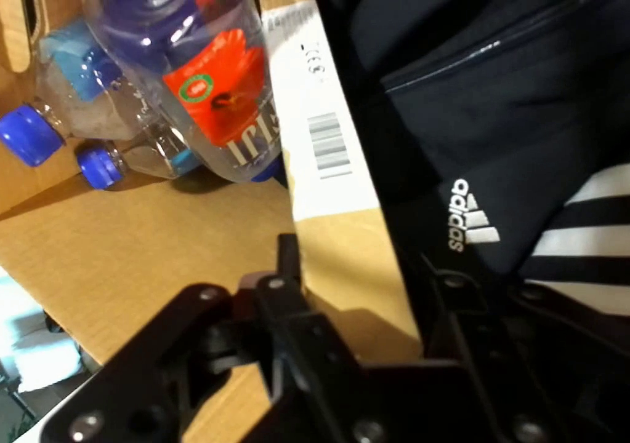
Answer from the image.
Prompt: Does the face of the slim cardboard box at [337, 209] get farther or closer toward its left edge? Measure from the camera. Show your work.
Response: Normal (right, down, forward): x=-0.19, y=-0.41, z=-0.89
Result: farther

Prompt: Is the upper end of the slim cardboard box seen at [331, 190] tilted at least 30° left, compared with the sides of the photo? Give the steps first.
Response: Ends: upper [283, 8]; lower [378, 368]
Result: no

